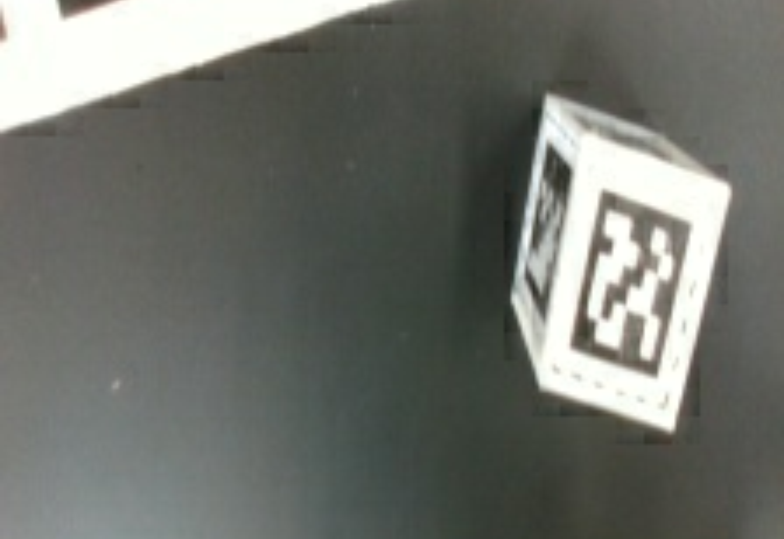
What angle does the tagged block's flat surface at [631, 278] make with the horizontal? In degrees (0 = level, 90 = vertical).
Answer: 2 degrees
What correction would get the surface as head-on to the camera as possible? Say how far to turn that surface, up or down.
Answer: turn it up by 18 degrees
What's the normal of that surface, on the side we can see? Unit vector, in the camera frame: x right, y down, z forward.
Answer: [0.00, 0.27, -0.96]
